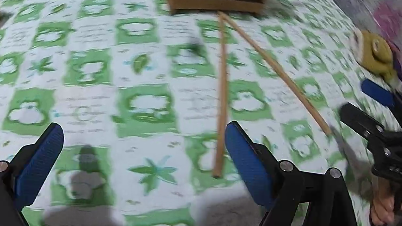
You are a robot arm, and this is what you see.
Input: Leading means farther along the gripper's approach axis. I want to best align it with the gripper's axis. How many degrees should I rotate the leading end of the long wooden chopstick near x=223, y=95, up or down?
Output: turn it 34° down
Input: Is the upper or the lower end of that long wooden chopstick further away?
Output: the upper end
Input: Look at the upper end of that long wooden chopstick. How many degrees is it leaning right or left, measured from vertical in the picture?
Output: 2° right
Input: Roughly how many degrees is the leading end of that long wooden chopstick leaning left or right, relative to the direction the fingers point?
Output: 18° right
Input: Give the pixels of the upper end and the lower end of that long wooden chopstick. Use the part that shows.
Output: x=221, y=12 and x=216, y=177
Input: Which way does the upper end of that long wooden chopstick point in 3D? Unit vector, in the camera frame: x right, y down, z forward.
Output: [0.09, -0.86, 0.50]
